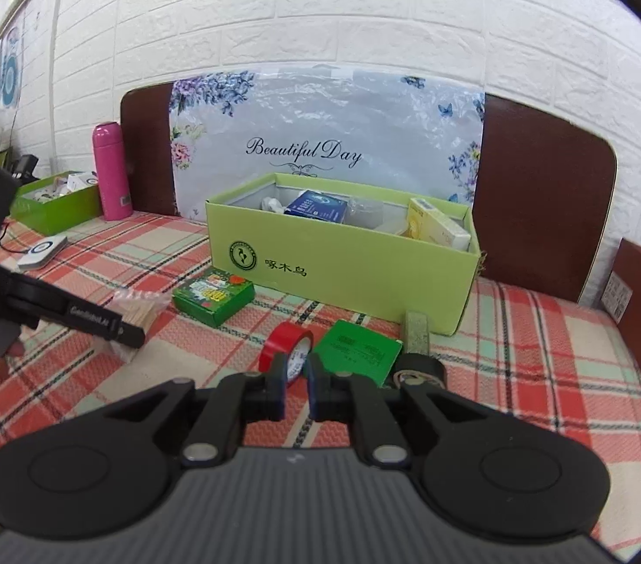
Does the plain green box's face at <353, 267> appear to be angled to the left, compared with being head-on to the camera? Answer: Yes
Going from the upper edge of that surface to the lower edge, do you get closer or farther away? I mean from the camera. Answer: Farther away
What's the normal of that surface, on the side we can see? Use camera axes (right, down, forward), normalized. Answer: (-0.37, 0.49, -0.79)
